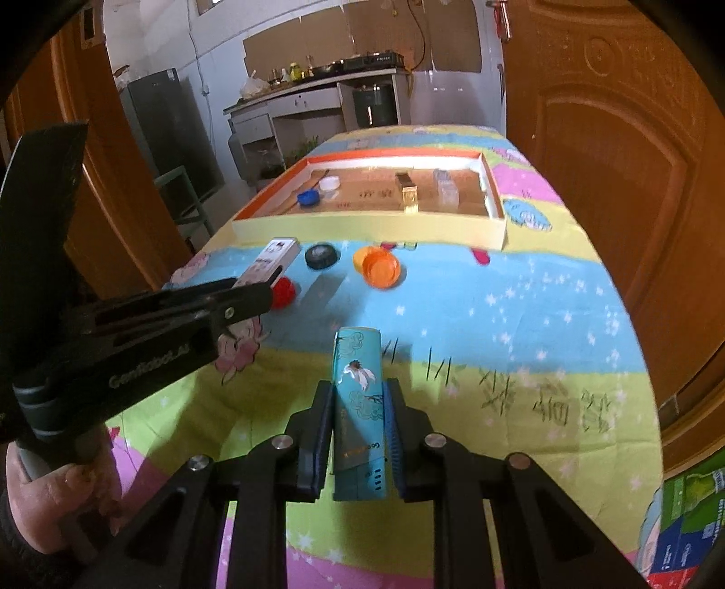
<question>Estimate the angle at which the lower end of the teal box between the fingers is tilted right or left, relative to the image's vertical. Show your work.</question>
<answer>Ends: lower (359, 500); upper (358, 327)
Result: 0°</answer>
